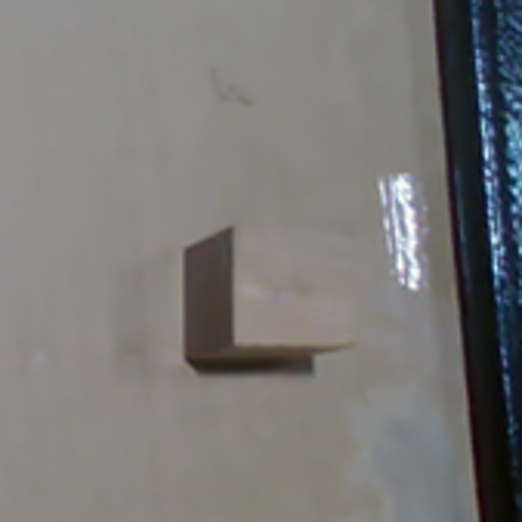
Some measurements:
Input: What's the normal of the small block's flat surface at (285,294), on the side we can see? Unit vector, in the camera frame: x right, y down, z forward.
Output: x=0.45, y=-0.15, z=-0.88
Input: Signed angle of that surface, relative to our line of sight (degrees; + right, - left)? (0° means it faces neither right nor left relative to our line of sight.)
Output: 28
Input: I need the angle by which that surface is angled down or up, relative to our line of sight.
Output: Up by 8 degrees
